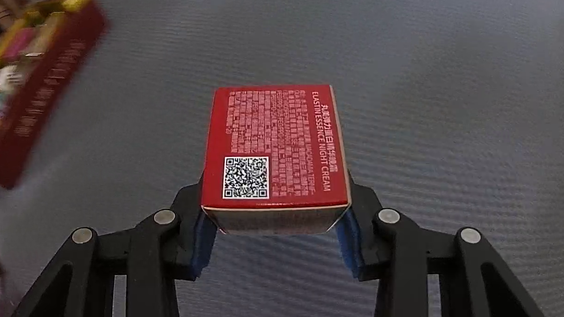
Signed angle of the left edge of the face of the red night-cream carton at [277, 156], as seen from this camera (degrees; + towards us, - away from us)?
-2
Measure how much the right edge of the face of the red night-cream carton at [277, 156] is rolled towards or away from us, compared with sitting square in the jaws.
3° towards
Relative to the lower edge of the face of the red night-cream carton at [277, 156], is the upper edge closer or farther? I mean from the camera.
farther
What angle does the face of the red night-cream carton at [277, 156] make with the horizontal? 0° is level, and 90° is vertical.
8°
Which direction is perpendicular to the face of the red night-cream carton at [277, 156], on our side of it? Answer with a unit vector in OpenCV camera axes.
x=-0.02, y=-0.46, z=-0.89
